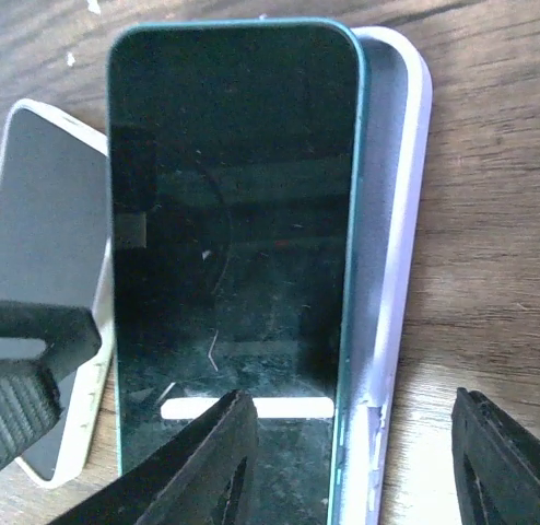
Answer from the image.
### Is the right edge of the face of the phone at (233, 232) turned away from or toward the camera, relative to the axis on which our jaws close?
toward

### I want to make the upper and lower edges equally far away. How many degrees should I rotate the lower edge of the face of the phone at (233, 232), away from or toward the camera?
turn it 5° toward the camera

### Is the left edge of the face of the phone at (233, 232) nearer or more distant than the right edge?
more distant

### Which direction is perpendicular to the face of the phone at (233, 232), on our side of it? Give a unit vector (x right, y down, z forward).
[-0.45, 0.14, -0.88]

